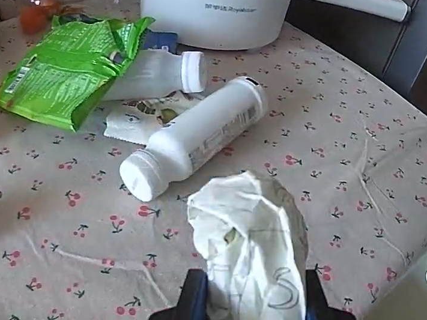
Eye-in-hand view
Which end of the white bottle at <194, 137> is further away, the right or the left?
right
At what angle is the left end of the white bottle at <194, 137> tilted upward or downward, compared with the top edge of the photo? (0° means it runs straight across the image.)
38° down
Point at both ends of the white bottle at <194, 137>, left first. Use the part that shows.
<129, 191> and <261, 86>
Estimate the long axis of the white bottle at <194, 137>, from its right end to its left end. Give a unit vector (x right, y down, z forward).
(-0.62, 0.54, -0.57)
